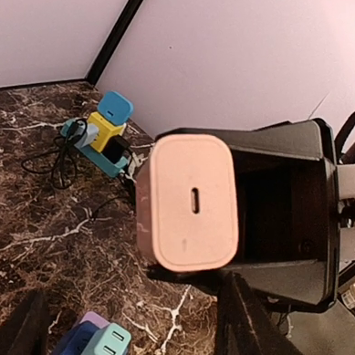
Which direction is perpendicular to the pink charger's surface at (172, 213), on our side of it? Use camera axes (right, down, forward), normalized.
x=0.20, y=-0.18, z=-0.96
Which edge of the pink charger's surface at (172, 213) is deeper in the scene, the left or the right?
right
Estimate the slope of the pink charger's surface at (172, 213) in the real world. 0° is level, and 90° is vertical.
46°
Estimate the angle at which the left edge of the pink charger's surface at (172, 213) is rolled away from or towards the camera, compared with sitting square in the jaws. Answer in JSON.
{"direction": "none", "degrees": 0}
